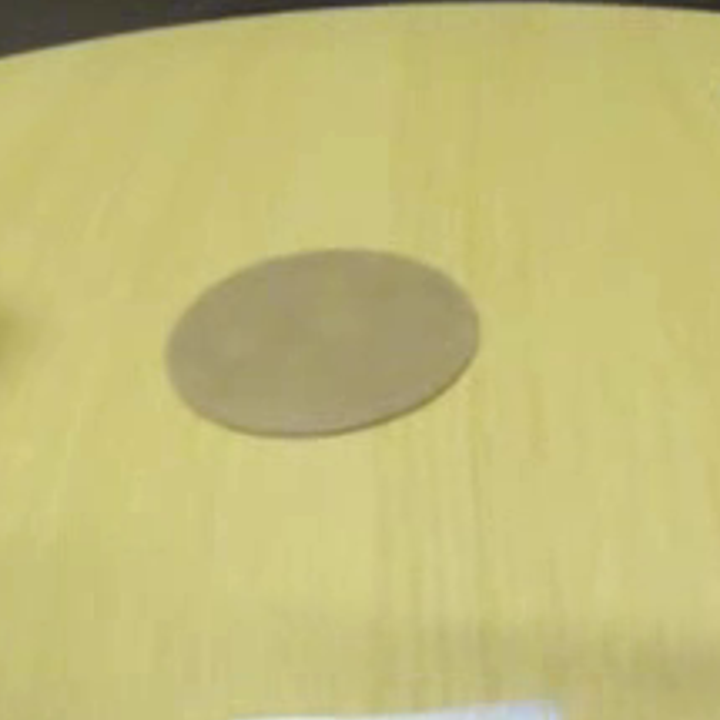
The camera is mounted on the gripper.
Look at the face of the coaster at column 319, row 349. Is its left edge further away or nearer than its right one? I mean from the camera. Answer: Further away
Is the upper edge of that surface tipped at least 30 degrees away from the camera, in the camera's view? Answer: Yes
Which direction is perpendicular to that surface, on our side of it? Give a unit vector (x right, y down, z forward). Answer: x=-0.09, y=-0.75, z=-0.66
